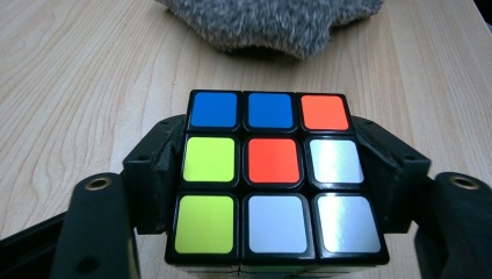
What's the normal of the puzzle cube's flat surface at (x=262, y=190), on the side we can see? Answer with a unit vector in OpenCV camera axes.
x=-0.01, y=-0.57, z=-0.82
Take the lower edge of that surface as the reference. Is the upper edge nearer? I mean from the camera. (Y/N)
N
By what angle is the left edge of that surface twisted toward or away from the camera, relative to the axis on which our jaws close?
1° away from the camera
